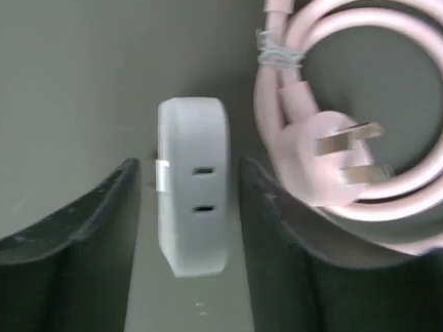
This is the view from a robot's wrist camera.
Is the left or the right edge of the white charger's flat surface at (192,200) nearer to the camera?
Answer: left
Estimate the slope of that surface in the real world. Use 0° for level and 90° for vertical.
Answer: 31°
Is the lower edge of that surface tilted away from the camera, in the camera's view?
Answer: yep
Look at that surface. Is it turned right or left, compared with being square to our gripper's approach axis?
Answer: right
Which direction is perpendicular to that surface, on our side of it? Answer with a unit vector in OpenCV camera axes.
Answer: x=0.29, y=0.23, z=-0.93
